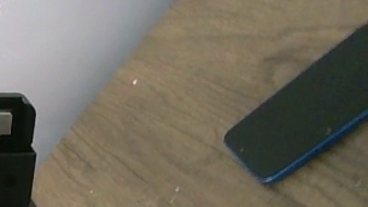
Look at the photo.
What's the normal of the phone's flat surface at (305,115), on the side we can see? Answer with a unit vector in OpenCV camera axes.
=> x=-0.54, y=-0.56, z=-0.63
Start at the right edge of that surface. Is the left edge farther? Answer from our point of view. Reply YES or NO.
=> YES
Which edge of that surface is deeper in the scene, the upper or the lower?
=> The upper edge.
